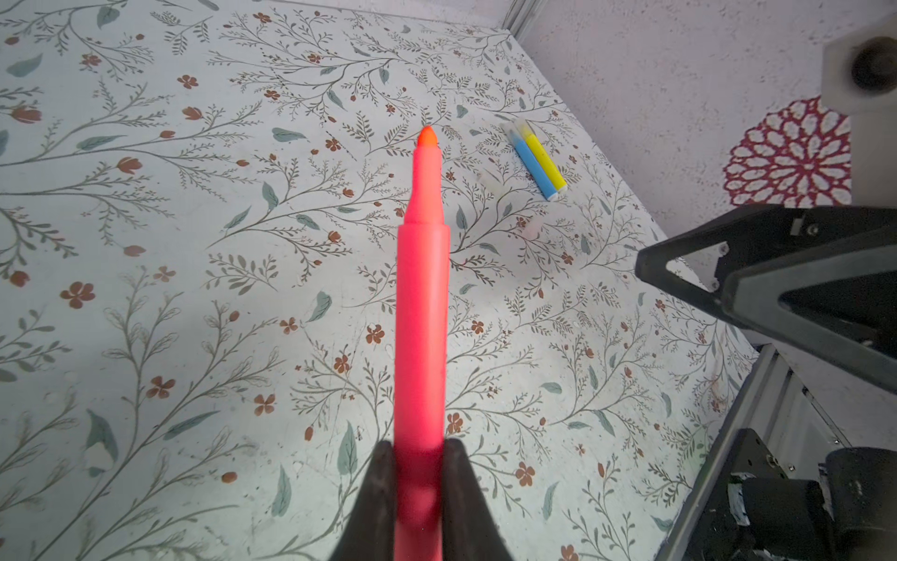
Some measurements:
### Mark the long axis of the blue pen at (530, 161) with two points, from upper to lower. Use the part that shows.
(505, 121) and (555, 200)

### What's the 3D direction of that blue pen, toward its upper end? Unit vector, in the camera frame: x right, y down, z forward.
x=-0.43, y=-0.86, z=0.27

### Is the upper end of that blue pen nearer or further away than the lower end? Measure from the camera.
Further away

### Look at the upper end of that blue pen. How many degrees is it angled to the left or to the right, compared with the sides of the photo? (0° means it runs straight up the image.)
32° to the left

